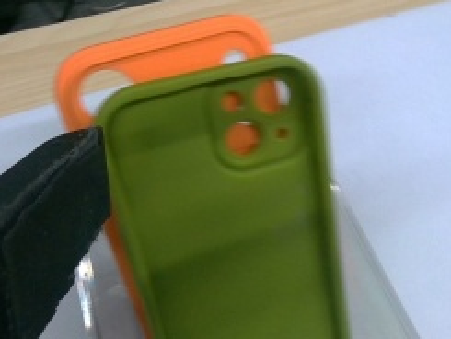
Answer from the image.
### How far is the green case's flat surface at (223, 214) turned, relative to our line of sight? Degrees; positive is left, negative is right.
-12

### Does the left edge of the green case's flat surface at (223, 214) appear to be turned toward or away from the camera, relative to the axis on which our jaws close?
Toward

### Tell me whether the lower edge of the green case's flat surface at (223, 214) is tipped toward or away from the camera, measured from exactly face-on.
Away

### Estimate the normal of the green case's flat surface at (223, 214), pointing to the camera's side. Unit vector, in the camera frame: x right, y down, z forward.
(0.19, 0.31, -0.93)

